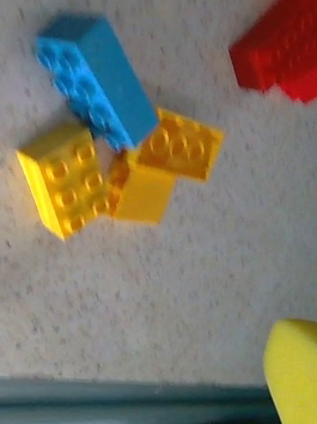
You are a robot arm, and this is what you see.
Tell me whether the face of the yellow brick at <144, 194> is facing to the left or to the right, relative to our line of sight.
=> Right.
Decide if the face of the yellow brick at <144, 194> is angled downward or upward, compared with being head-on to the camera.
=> Down.
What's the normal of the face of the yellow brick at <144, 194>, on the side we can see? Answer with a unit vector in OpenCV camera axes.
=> (0.68, 0.40, -0.61)
